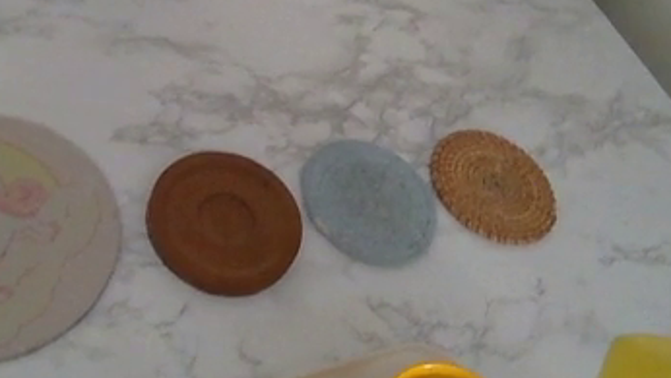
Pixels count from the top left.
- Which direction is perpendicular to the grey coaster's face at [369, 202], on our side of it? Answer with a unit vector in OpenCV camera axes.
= [0.36, -0.54, -0.76]
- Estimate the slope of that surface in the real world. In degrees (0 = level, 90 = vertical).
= 1 deg
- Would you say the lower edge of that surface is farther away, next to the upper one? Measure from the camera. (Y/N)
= N
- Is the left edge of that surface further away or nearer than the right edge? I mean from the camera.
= Nearer
